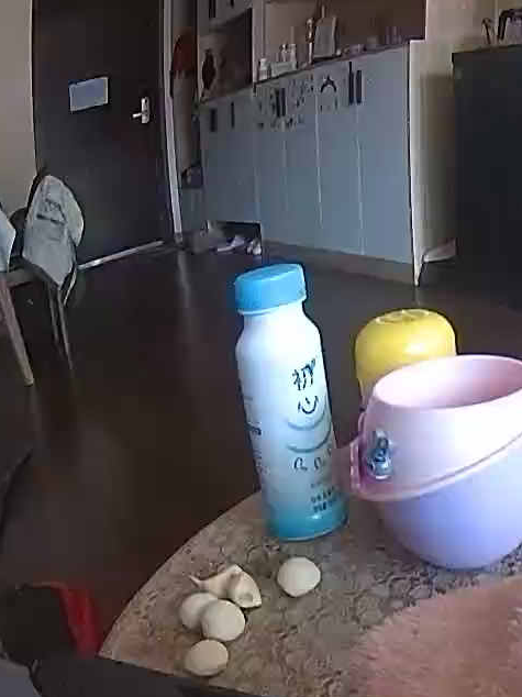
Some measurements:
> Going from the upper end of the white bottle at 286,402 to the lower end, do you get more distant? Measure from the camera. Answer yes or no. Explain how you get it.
Ends: lower 309,538; upper 270,265
Axis, upper to lower (right, down, forward): (0.16, 0.97, 0.17)
Result: Yes.
